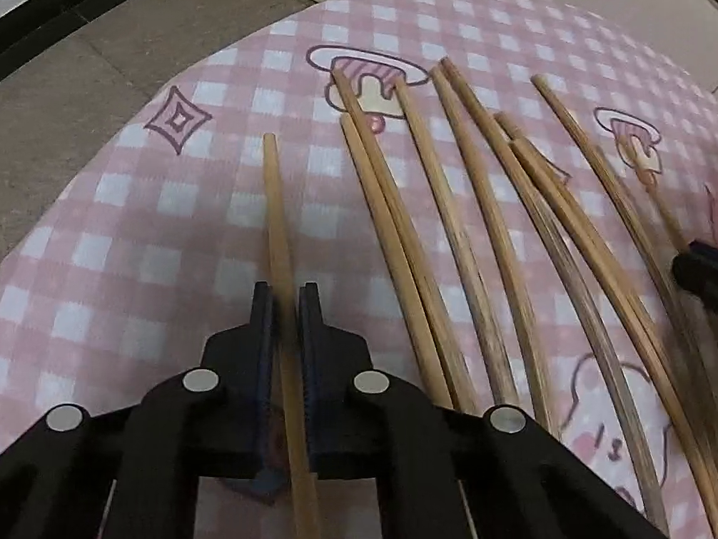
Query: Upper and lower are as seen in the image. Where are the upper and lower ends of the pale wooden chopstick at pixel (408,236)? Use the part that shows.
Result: (336,68) and (468,406)
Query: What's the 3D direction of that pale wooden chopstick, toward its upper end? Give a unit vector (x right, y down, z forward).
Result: [-0.32, -0.92, 0.24]
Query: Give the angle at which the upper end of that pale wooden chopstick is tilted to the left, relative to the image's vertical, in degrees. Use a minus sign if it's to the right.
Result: 21
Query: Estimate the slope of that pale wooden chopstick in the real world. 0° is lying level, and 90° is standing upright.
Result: 2°
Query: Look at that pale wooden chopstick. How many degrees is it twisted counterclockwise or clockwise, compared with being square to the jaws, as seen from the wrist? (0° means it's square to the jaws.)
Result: 20° CCW
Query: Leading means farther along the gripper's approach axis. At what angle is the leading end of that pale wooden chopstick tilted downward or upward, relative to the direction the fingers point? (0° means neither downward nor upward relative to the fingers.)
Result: 47° up
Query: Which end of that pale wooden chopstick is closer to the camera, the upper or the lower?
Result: Lower
